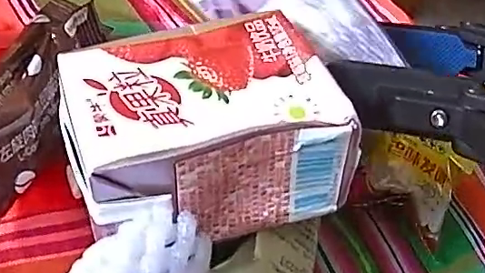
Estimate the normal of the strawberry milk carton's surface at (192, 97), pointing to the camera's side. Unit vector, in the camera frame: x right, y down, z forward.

x=0.08, y=-0.72, z=-0.69

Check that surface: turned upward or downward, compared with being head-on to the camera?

Up

